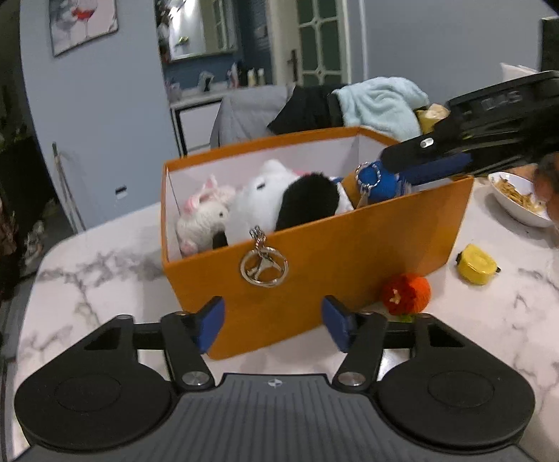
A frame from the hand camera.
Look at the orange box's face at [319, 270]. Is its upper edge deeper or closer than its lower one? Closer.
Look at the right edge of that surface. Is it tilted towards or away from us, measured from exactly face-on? Away.
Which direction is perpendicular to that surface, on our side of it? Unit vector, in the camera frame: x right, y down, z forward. (0.36, 0.52, -0.77)
